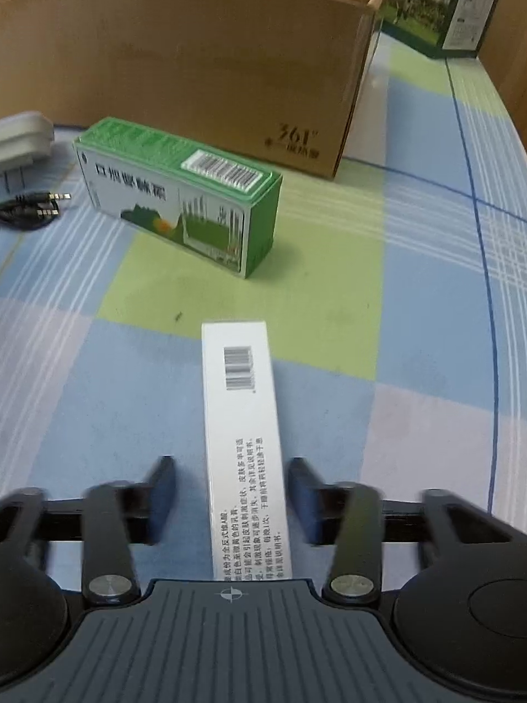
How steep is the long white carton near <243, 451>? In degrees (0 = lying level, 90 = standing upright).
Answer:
2 deg
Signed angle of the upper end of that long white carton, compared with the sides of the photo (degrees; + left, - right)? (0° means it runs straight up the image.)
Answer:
4
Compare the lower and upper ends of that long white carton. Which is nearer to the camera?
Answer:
Lower
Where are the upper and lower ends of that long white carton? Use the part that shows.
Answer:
<233, 321> and <253, 581>
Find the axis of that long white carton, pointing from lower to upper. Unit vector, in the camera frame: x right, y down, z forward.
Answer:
(-0.10, -0.89, 0.44)
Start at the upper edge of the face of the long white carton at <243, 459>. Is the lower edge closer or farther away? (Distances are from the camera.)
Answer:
Closer
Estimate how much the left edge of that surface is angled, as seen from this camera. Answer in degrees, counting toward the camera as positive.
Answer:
3
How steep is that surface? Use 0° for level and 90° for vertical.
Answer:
2 deg
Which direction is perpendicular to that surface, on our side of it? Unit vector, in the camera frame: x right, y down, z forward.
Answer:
(0.09, -0.45, -0.89)
